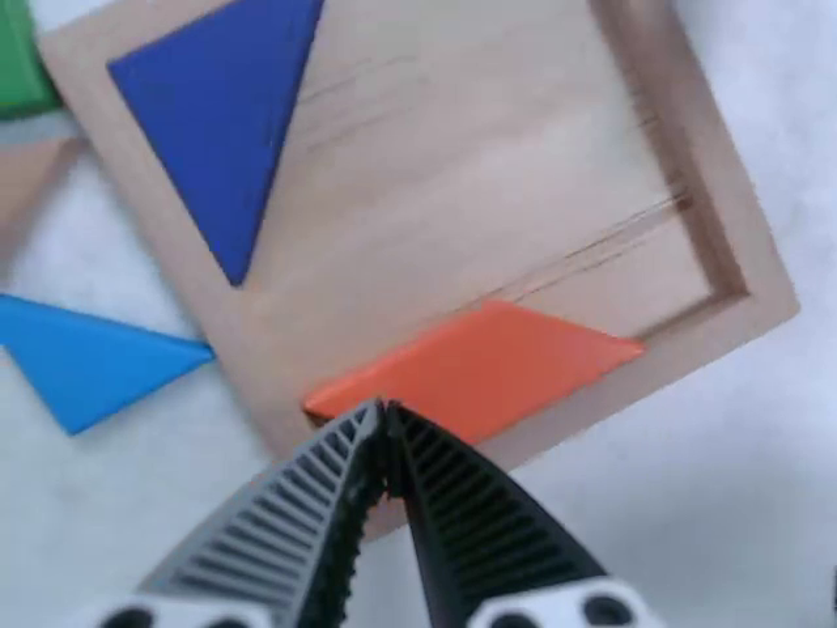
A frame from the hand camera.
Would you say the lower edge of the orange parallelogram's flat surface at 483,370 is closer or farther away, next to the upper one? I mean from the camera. farther away
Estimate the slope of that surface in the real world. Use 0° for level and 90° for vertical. 3 deg
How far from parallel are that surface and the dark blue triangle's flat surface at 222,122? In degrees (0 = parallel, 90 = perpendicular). 2 deg
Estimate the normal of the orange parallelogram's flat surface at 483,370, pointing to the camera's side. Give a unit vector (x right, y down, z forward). (0.05, 0.09, -1.00)
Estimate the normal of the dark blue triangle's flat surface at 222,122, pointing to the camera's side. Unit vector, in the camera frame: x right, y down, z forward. (0.07, 0.11, -0.99)
